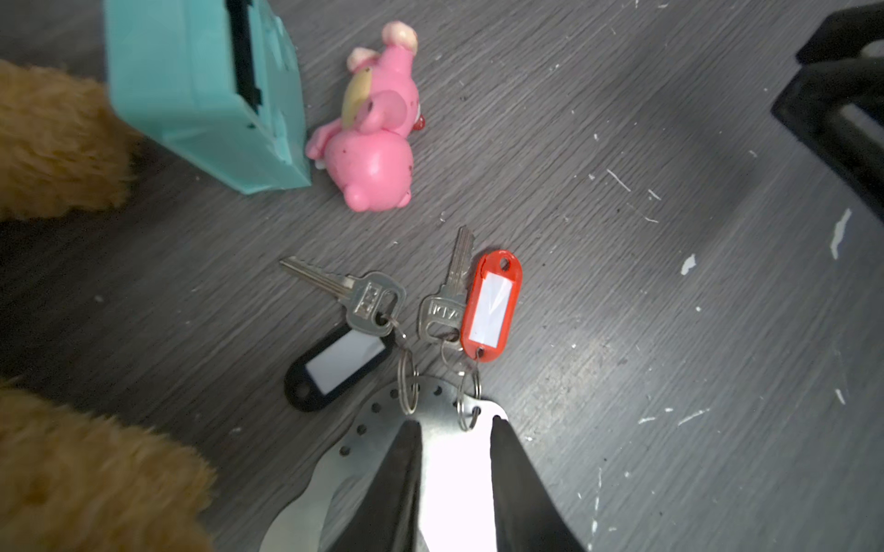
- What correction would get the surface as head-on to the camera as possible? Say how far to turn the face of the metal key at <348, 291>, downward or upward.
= Turn it 10 deg downward
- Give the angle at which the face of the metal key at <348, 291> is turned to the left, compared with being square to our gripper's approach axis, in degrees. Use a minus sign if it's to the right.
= -13
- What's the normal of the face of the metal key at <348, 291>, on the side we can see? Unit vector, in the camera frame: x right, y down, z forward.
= (0.15, -0.21, -0.97)
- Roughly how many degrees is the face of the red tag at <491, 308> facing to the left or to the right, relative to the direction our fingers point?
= 14 deg to the right
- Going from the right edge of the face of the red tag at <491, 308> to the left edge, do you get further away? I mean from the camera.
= No
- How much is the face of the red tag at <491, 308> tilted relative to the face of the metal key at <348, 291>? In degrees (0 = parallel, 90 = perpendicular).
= 9 deg
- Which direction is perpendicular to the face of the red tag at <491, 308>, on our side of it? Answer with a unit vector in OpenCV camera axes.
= (0.18, -0.06, -0.98)
